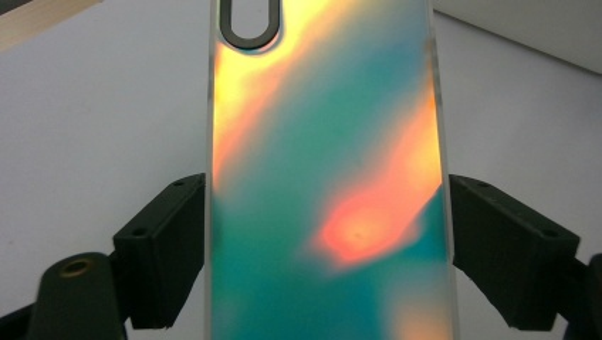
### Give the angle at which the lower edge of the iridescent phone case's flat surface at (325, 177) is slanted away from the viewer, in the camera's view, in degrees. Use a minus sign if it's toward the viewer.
-8

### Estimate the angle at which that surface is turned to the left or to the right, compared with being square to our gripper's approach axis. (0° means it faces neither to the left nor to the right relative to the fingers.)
2 deg right.

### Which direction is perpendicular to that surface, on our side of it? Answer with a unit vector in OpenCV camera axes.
[0.03, -0.16, -0.99]

